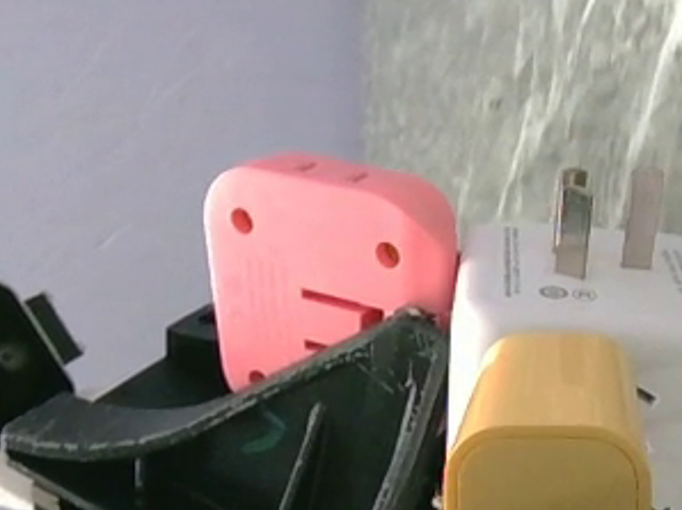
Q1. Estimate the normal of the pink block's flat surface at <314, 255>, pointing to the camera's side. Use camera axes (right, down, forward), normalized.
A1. [-0.47, 0.39, -0.79]

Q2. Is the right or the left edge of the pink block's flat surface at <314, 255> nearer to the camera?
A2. The right edge

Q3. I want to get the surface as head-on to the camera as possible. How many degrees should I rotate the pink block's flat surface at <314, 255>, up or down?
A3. Turn it 27 degrees up

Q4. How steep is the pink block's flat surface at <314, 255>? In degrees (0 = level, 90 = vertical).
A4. 55 degrees

